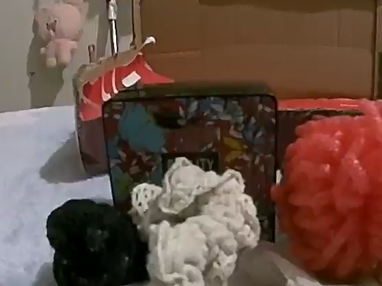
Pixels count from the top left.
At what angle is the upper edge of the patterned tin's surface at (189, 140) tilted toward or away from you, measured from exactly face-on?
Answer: Toward by 14 degrees.
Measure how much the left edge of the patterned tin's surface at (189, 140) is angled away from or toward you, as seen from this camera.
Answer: Away by 7 degrees.
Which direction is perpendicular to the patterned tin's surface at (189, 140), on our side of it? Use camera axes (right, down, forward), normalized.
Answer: [-0.11, 0.24, -0.96]
